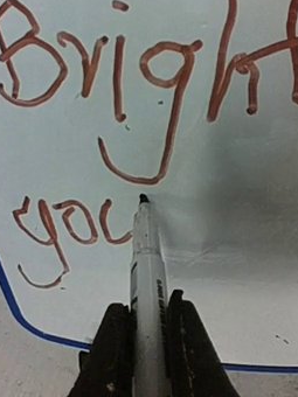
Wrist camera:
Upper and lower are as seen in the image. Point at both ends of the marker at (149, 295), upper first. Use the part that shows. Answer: (146, 194) and (152, 396)
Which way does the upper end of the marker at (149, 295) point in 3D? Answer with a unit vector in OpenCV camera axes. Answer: [-0.02, -0.46, 0.89]
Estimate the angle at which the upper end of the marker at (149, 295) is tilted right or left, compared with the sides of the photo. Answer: Left by 2°
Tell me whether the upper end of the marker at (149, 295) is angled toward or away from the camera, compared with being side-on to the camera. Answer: Away from the camera
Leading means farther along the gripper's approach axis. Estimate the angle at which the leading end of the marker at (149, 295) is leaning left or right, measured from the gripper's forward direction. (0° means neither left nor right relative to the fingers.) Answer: Left by 1°
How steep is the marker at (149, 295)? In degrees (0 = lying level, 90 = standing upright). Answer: 38°
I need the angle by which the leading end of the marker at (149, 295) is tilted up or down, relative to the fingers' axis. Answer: Down by 11°
